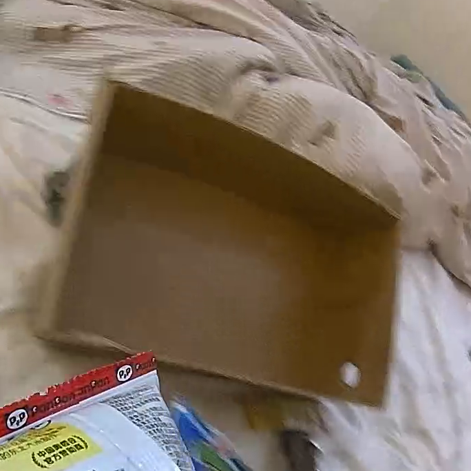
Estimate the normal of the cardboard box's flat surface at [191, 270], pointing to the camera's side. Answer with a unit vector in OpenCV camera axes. x=0.50, y=-0.28, z=-0.82
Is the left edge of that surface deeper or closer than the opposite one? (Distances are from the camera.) Closer.
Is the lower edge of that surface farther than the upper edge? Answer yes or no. No.
